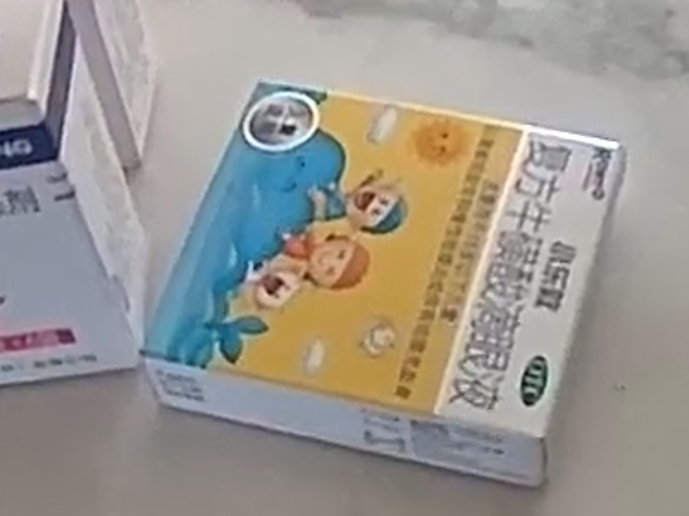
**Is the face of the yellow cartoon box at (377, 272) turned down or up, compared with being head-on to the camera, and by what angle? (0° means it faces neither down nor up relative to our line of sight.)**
up by 32°

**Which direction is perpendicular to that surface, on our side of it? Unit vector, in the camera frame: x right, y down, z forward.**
x=-0.10, y=-0.54, z=-0.84

